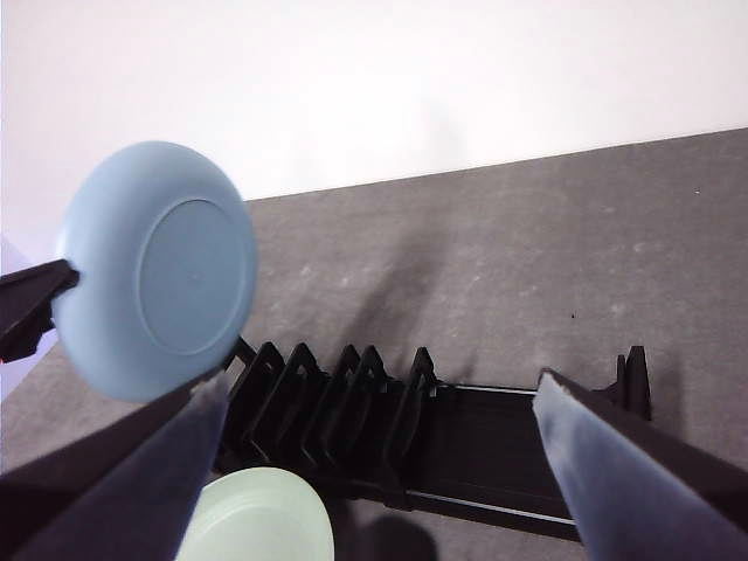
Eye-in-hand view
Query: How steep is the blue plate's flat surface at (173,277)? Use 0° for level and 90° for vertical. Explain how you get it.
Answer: Normal (right, down, forward): x=0.88, y=0.06, z=-0.48
Up: x=-0.37, y=-0.71, z=-0.60
Result: 85°.
